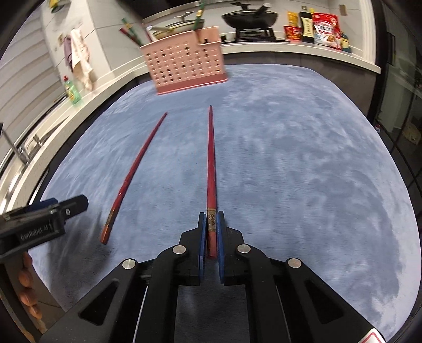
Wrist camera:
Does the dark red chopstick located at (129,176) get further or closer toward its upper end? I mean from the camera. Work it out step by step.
Ends: upper (166,112); lower (102,243)
Axis, lower to upper (right, down, forward): (0.13, -0.77, 0.63)
Result: further

